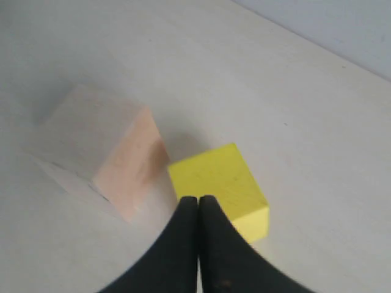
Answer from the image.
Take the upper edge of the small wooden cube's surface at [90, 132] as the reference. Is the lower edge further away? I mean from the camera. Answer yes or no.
no
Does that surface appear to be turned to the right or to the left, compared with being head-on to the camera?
left
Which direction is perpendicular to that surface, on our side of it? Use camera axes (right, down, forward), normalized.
(-0.15, -0.55, -0.82)
